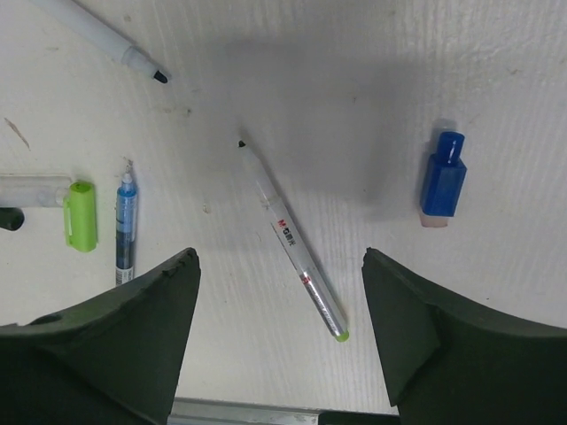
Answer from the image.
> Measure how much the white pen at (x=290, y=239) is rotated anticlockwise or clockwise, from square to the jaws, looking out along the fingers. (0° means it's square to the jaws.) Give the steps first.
Ends: upper (x=239, y=141); lower (x=344, y=341)
Axis, lower to upper (right, down, forward): [-0.43, -0.82, -0.38]
Fingers: [0.01, -0.77, 0.64]
Result: 28° anticlockwise
